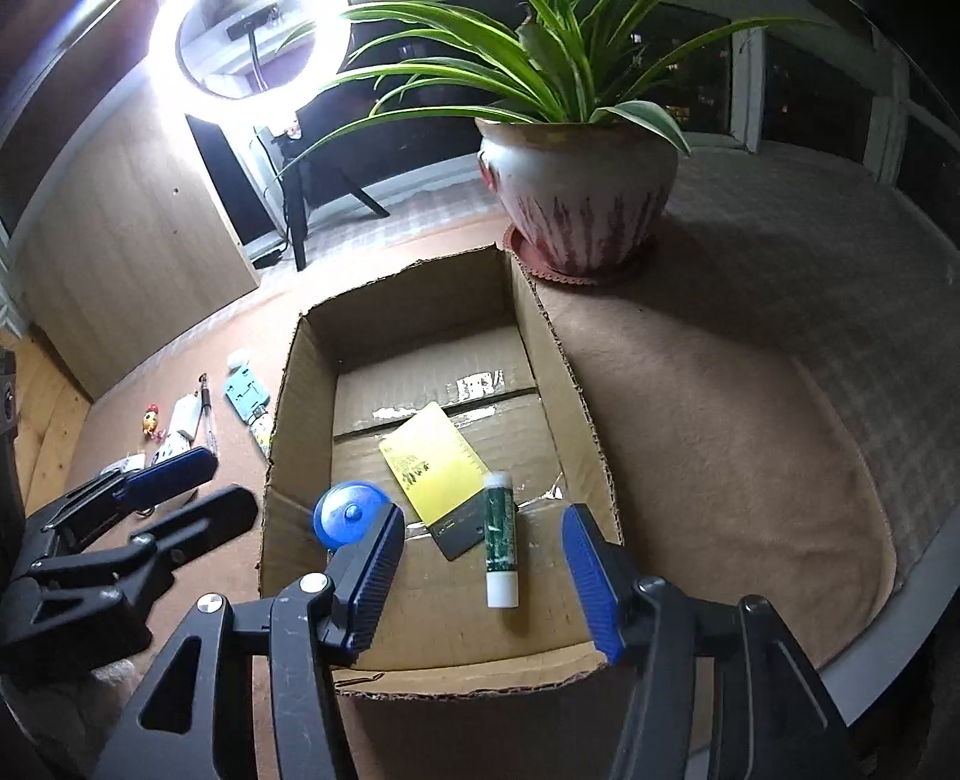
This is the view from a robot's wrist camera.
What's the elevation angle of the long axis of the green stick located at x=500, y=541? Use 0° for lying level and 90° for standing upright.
3 degrees
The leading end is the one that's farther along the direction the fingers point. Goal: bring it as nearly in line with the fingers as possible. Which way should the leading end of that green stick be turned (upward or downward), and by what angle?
turn it 46 degrees downward
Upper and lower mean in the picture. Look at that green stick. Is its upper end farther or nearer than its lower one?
farther
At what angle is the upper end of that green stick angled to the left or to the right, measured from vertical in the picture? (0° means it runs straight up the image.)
2 degrees to the left
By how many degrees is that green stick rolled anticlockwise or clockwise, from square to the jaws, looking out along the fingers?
2 degrees anticlockwise
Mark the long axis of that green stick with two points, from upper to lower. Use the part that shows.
x=497, y=472 and x=502, y=609
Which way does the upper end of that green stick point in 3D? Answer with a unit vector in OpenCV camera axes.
x=-0.02, y=-0.84, z=0.54
